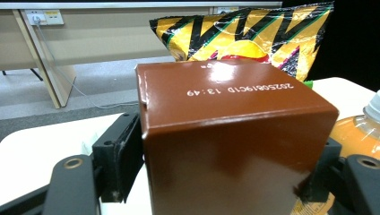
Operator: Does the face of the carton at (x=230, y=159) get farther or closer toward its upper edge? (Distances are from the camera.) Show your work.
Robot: Normal (right, down, forward): x=0.19, y=0.51, z=-0.84
Result: closer
